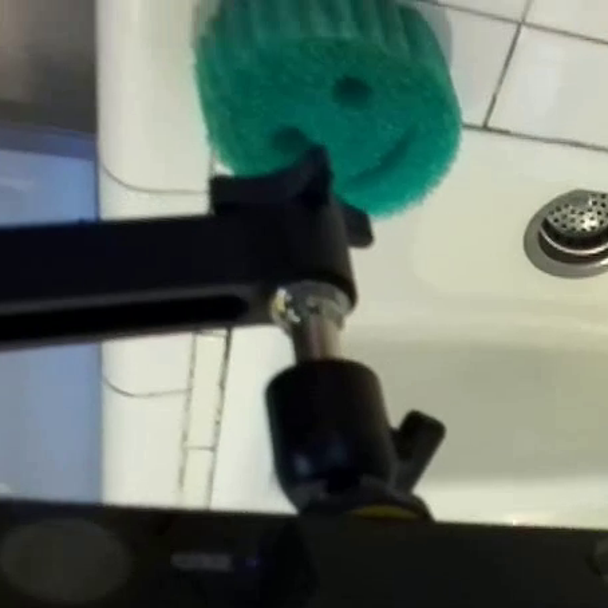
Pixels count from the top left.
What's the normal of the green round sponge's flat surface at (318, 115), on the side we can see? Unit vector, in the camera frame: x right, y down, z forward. (0.11, 0.72, -0.68)
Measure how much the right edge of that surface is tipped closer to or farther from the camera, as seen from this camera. 7° farther from the camera
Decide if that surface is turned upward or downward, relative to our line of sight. Downward
